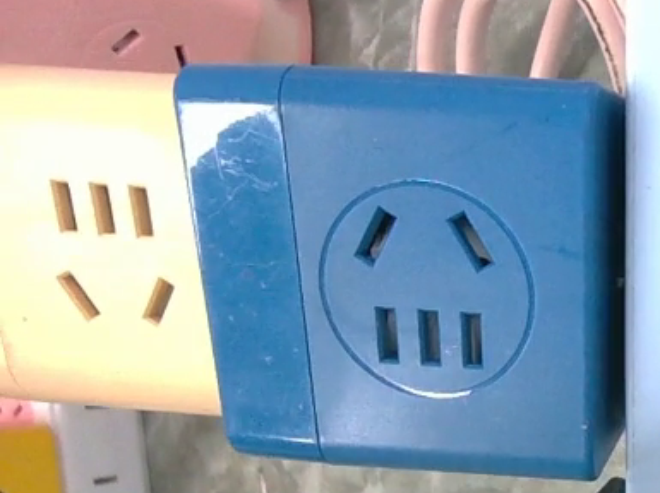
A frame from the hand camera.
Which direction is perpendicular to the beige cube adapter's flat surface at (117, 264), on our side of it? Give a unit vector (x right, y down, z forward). x=-0.54, y=0.11, z=-0.84
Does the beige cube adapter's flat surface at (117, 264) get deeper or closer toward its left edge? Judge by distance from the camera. Deeper.
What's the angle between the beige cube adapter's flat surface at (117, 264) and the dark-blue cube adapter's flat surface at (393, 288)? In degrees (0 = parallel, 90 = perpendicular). 2°.
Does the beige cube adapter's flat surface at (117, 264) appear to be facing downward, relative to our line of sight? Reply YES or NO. YES
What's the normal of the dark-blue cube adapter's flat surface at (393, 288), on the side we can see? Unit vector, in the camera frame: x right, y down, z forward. x=-0.51, y=0.11, z=-0.85
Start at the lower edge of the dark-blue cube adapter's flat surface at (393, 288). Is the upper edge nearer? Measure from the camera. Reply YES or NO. YES
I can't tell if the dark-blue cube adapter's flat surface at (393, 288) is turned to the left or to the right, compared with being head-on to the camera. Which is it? Left.
